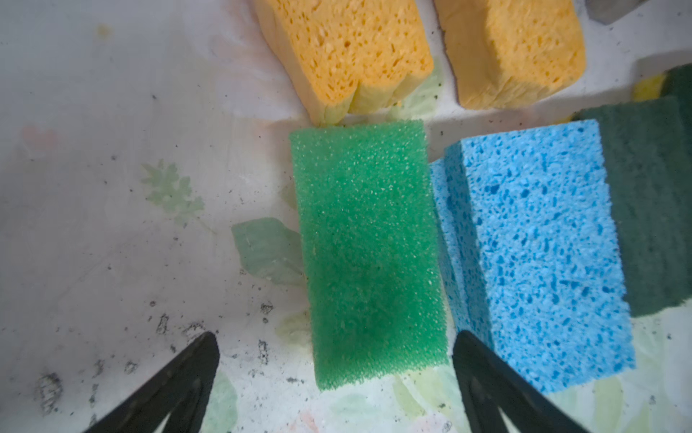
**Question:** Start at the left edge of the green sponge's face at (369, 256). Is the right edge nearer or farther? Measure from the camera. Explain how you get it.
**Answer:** Normal (right, down, forward): (0.13, -0.02, -0.99)
Result: farther

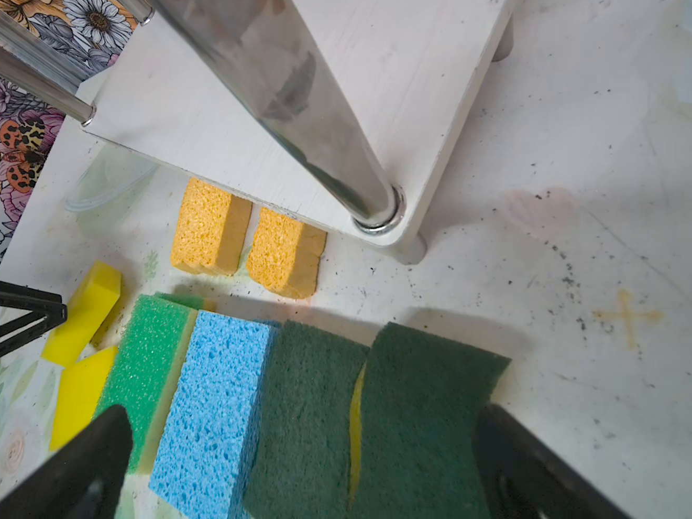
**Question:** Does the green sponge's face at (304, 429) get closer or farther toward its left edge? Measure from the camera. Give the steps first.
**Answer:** Normal (right, down, forward): (-0.38, -0.28, -0.88)
Result: farther

